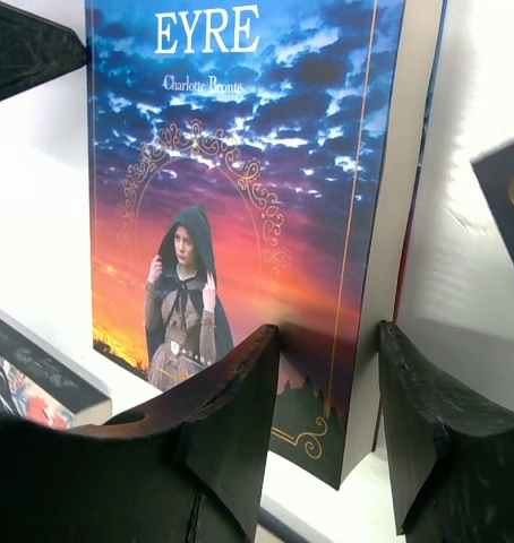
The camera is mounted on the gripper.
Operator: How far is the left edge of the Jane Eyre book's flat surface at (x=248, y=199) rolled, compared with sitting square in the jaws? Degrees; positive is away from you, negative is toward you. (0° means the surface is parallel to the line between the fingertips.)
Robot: 32
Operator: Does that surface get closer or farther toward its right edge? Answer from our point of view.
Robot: Closer
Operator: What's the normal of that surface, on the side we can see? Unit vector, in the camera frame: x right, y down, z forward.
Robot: [-0.69, 0.15, -0.71]
